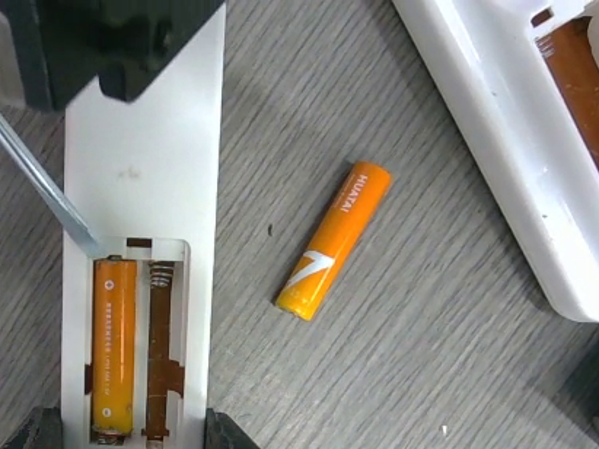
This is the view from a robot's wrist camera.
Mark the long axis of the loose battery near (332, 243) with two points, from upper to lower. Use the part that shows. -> (377, 165) and (290, 315)
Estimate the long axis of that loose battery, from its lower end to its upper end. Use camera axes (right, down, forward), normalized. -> [0.47, -0.85, 0.23]
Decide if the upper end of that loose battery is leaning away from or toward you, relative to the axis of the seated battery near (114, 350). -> Away
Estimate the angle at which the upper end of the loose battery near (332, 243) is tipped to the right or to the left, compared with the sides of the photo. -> Right by 30°
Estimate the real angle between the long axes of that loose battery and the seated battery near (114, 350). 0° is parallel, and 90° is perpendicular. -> 27°
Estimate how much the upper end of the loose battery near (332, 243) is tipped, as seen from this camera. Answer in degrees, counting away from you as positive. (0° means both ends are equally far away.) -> 13
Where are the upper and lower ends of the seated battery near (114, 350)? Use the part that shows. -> (118, 259) and (111, 442)
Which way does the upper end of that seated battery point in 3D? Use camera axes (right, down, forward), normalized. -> [0.06, -1.00, 0.05]
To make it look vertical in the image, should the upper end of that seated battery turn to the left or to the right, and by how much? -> Turn it left by 2°
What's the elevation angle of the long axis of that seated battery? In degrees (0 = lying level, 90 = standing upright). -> 2°
